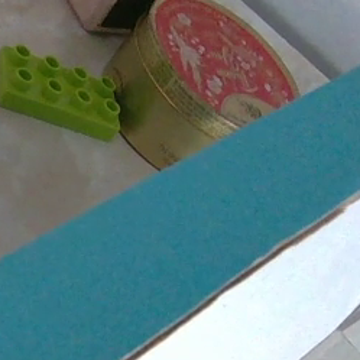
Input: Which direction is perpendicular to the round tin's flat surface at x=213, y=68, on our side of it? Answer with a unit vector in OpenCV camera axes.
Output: x=0.65, y=-0.56, z=-0.52
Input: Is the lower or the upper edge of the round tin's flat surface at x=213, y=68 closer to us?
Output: lower
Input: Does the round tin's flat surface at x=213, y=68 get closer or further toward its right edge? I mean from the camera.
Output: further
